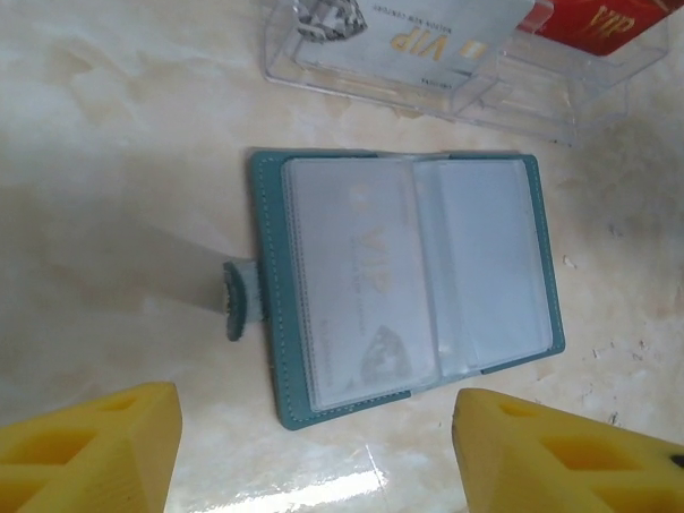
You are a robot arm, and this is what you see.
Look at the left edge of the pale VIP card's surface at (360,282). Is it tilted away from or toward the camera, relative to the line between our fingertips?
Toward.
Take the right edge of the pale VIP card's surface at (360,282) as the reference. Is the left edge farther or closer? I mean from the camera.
Closer.
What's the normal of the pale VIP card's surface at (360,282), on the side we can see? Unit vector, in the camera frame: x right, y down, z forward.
x=0.45, y=-0.09, z=-0.89
